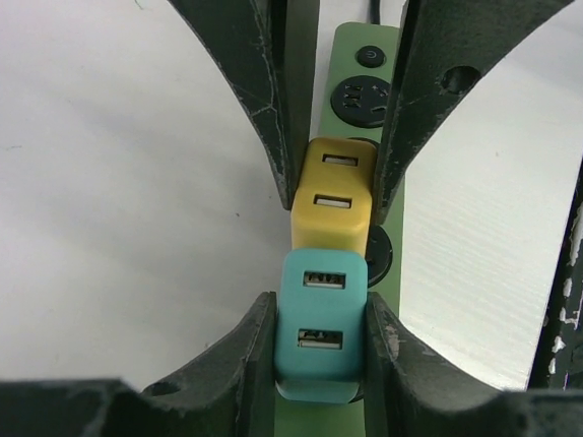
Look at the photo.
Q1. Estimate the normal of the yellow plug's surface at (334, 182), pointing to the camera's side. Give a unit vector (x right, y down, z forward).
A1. x=0.00, y=-0.48, z=-0.88

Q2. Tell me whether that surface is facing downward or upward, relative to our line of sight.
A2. Upward

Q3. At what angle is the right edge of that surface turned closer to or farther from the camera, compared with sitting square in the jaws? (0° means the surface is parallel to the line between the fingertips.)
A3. 4° farther from the camera

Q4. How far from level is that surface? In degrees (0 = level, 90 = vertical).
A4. 4°

